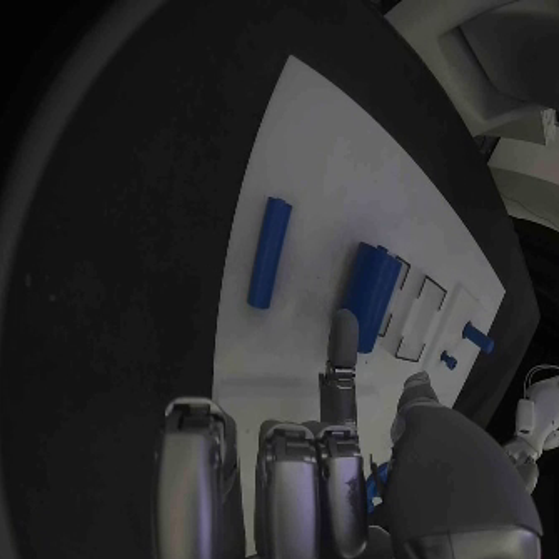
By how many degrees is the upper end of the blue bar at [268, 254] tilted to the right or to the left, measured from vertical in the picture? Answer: 13° to the right
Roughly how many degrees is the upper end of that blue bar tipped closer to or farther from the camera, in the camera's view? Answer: 5° closer to the camera
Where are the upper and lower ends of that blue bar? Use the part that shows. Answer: [282, 200] and [257, 308]
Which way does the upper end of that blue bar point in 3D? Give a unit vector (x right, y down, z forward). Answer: [0.26, -0.95, -0.15]
